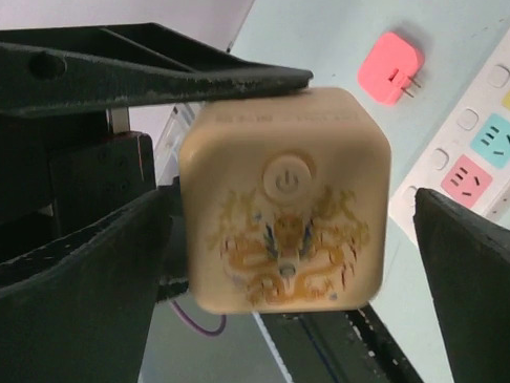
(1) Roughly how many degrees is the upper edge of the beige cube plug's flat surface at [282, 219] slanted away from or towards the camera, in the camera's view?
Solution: 27° towards the camera
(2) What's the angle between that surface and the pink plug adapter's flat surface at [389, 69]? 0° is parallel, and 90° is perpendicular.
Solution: 54°
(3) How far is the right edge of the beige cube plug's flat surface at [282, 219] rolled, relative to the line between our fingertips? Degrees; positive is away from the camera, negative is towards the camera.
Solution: 3
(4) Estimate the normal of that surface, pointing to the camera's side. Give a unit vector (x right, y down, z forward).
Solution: (-0.03, 0.41, -0.91)
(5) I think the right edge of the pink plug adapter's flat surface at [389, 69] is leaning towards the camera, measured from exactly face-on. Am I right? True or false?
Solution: true
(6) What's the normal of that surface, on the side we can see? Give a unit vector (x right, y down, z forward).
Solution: (-0.77, -0.03, -0.64)
